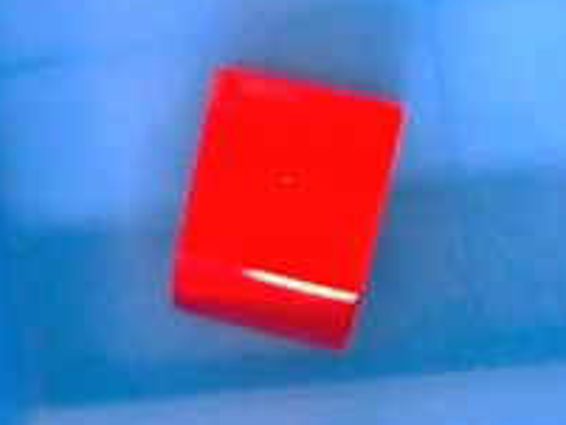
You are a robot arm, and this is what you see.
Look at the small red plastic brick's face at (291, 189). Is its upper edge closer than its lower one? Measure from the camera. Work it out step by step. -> Normal (right, down, forward): x=-0.07, y=0.19, z=-0.98
Result: yes
